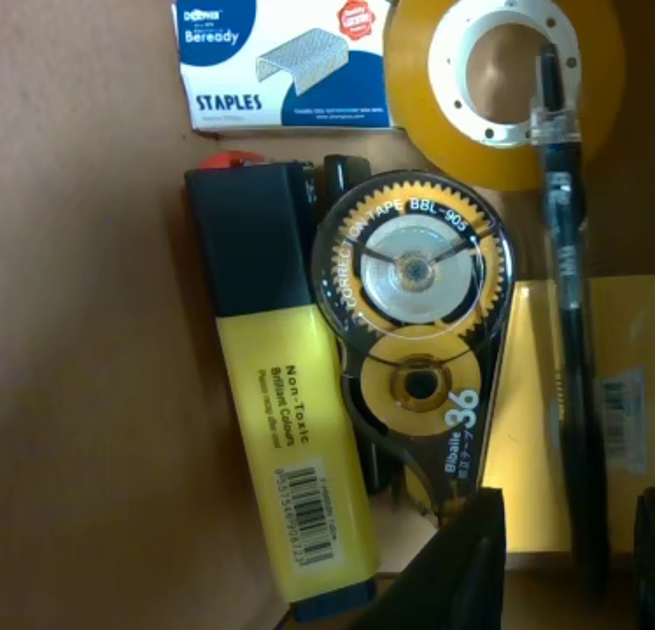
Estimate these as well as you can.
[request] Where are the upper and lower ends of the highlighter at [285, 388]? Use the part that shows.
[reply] [232, 166] and [341, 612]
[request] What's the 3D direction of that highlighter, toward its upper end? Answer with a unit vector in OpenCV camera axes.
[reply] x=-0.20, y=-0.98, z=-0.08
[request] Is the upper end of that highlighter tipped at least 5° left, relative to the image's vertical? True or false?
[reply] True.
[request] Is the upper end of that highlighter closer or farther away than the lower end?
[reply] Closer.
